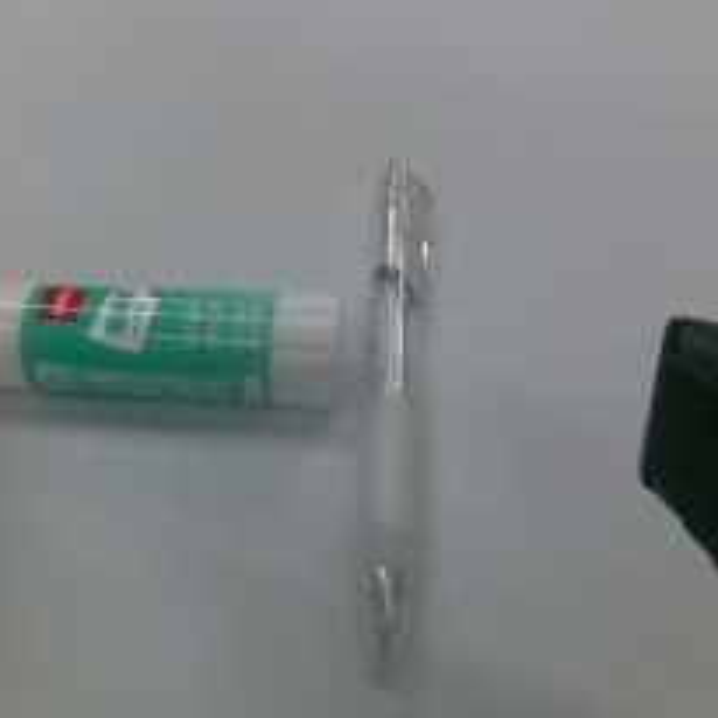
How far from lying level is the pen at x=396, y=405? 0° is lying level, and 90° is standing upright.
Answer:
0°.
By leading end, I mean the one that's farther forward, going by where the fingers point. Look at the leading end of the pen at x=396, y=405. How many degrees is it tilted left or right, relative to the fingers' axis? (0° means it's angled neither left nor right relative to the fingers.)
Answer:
Right by 13°.
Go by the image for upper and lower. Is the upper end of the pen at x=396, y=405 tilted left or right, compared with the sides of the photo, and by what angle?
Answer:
Right by 3°.
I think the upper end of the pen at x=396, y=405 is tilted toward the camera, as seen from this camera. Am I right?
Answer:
No.
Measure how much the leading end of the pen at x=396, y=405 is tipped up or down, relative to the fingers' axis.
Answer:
Up by 27°.
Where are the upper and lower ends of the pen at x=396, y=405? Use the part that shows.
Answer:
x=409, y=162 and x=380, y=667
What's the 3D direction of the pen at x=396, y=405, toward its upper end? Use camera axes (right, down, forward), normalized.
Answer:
(0.08, -0.74, 0.67)
